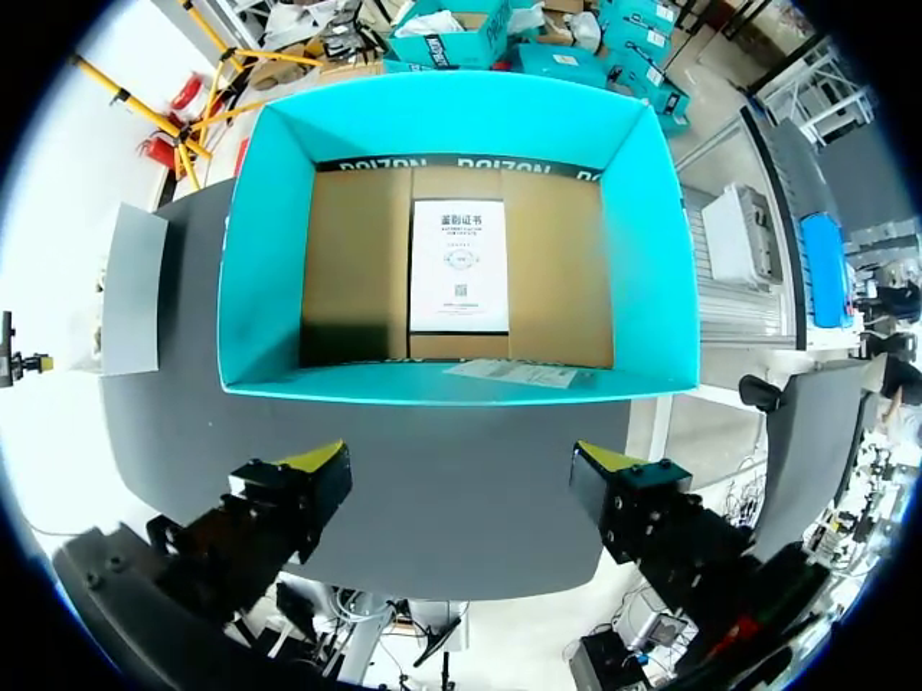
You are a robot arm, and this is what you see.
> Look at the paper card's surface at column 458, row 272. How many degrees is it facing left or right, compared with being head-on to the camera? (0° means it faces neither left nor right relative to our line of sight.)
0°
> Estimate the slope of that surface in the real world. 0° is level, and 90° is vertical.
0°
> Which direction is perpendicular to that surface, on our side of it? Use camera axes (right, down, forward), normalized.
(0.00, 0.04, -1.00)
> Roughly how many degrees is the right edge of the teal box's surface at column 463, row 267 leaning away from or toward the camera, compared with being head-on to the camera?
0°
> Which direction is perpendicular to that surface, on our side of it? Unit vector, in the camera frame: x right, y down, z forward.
(0.00, 0.04, -1.00)
